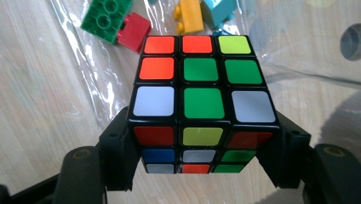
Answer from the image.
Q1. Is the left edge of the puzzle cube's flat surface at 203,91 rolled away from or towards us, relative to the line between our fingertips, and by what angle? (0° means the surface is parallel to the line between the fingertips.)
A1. towards us by 1°

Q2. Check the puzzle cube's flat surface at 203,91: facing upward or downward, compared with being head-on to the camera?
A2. upward

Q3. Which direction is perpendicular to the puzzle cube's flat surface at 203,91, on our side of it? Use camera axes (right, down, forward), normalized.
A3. (0.02, -0.53, -0.85)

